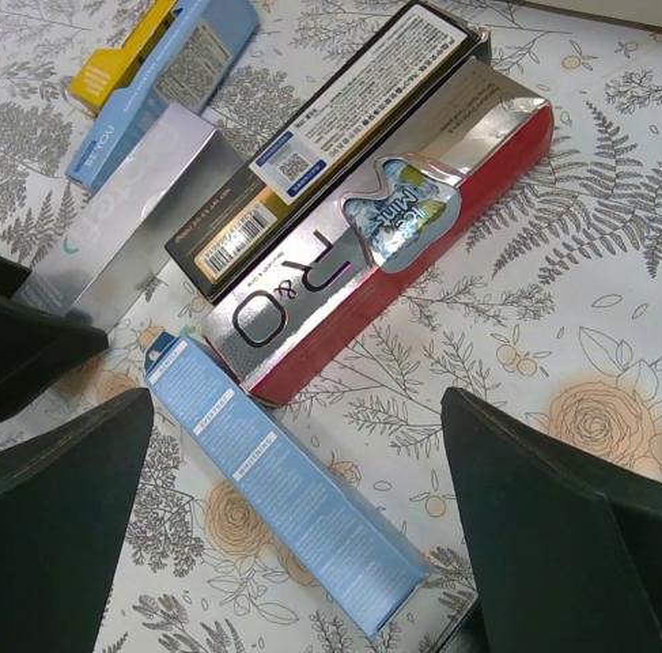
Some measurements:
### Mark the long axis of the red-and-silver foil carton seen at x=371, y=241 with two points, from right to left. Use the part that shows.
x=531, y=85 and x=233, y=377

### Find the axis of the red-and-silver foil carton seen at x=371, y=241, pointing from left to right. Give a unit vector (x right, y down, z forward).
x=0.72, y=-0.70, z=-0.02

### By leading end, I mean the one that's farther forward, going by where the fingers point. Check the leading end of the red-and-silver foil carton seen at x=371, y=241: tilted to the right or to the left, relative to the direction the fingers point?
Right.

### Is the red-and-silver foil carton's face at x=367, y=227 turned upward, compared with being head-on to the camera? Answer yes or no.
Yes.

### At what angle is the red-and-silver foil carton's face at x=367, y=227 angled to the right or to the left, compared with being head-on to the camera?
Left by 15°.

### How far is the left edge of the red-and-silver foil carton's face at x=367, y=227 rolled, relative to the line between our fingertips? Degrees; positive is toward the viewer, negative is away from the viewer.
-20

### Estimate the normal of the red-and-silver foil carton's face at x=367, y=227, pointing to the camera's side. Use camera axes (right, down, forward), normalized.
x=-0.29, y=-0.27, z=-0.92

